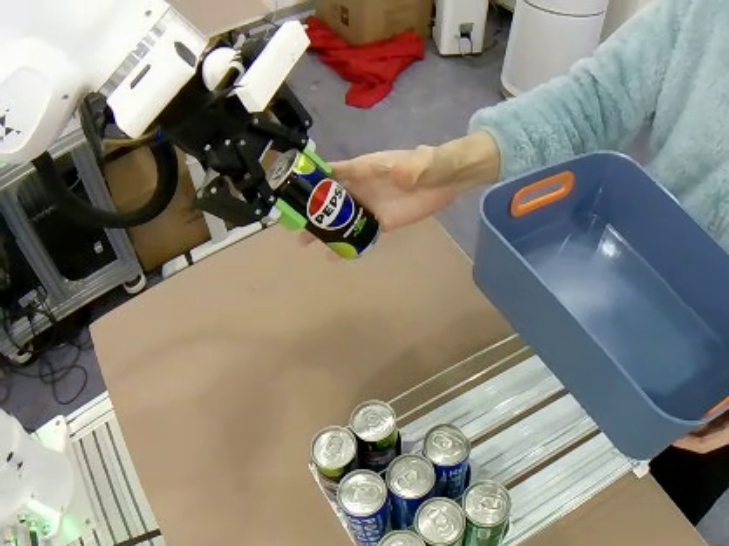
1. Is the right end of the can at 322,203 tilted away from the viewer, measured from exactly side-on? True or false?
true
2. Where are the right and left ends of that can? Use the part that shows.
368,247 and 276,159
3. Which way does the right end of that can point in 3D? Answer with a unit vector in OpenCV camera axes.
(0.64, 0.58, 0.49)
